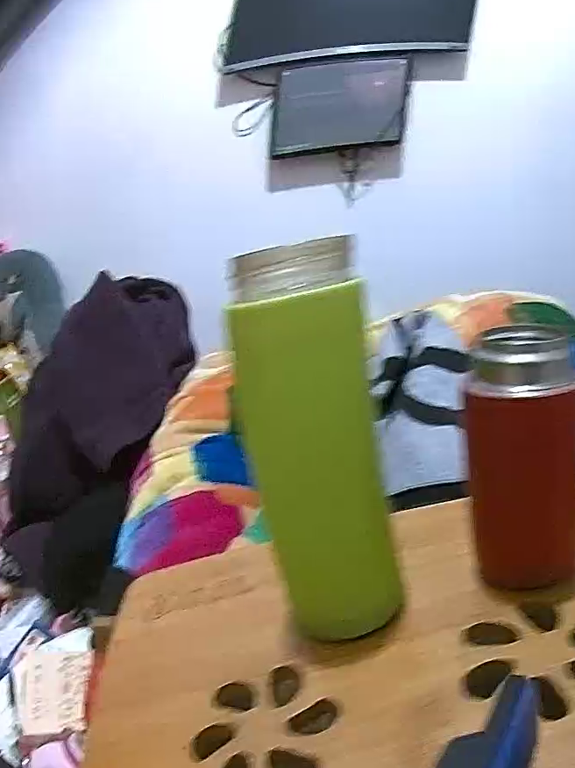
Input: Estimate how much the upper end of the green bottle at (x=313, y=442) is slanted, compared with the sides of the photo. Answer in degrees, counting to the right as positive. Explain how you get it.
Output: Ends: upper (x=294, y=242); lower (x=360, y=638)
Result: -9
